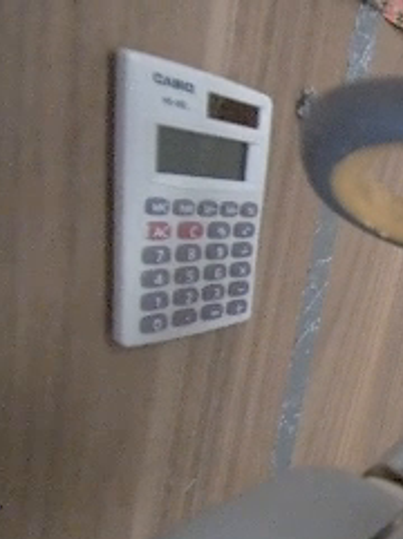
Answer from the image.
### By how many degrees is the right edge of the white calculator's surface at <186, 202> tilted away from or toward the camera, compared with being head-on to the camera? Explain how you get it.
Normal (right, down, forward): [0.72, 0.27, -0.64]
Result: 47° away

